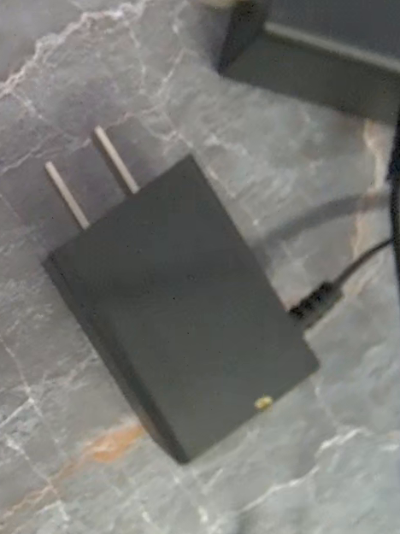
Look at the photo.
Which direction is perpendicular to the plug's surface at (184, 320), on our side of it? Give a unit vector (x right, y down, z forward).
x=0.32, y=-0.04, z=-0.95
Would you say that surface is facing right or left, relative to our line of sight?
right
